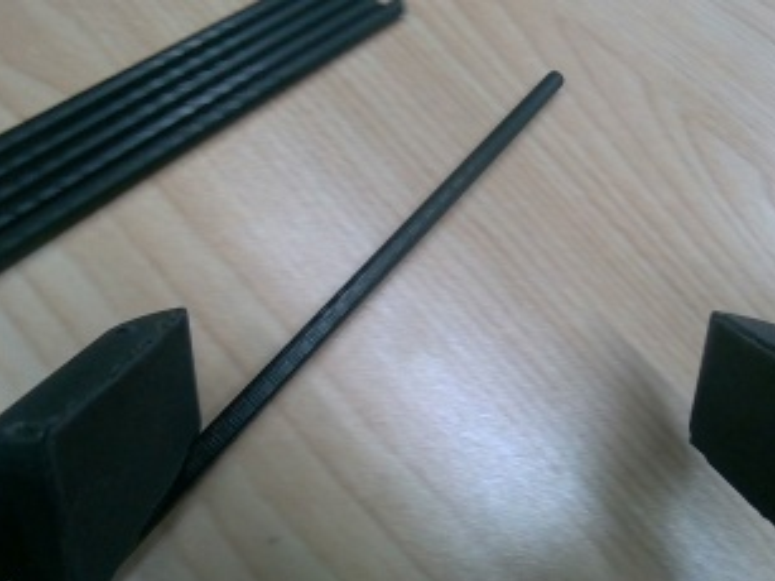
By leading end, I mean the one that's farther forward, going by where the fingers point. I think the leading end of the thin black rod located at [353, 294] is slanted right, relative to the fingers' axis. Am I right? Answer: Yes.
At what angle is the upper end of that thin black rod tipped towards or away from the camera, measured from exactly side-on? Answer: Away from the camera by 21°.
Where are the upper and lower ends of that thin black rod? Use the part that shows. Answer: [560, 75] and [139, 521]
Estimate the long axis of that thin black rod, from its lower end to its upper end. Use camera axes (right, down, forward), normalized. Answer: [0.64, -0.70, 0.32]
